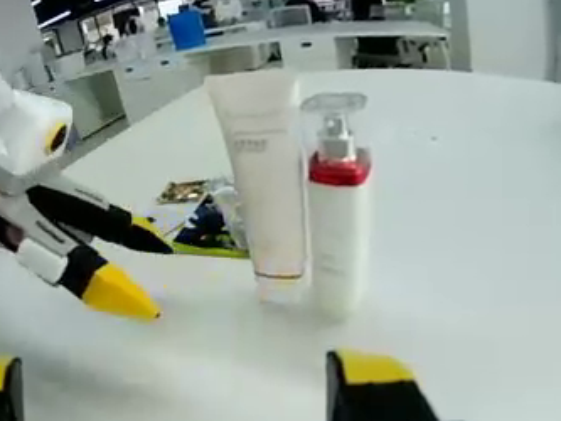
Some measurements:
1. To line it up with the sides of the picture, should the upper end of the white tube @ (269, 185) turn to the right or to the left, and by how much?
Turn it right by 8°.
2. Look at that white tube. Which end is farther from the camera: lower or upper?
Lower.
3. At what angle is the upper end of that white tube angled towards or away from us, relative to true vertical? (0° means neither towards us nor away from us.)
Away by 5°.
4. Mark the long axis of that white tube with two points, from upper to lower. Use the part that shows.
(248, 69) and (282, 301)
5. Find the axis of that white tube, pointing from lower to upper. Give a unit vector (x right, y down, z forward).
[-0.11, -0.88, -0.46]
